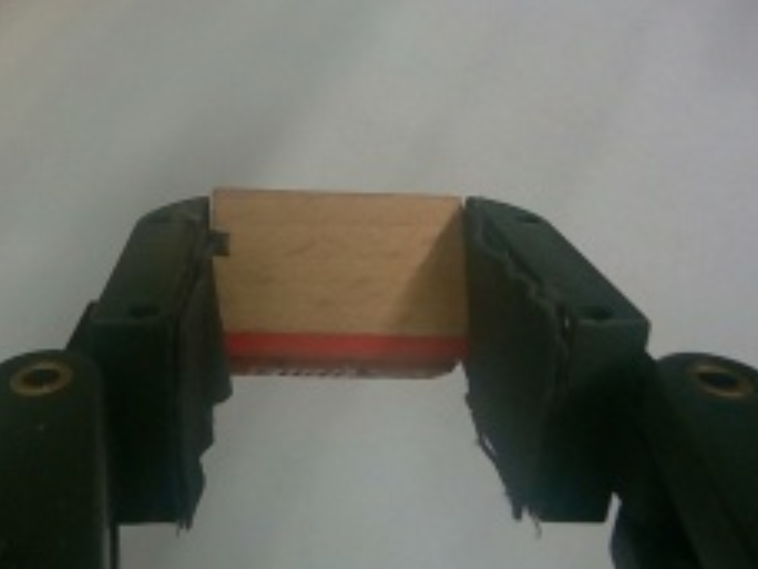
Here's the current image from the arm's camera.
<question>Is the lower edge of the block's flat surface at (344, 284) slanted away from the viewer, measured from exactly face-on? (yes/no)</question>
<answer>No</answer>
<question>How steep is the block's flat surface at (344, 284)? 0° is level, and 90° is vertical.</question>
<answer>6°</answer>
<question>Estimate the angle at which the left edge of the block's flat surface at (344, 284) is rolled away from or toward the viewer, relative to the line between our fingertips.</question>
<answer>2° toward</answer>
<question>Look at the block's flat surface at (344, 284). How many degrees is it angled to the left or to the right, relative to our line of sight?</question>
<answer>8° right</answer>
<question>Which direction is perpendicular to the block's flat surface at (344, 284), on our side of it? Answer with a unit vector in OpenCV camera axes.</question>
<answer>[0.18, -0.25, -0.95]</answer>
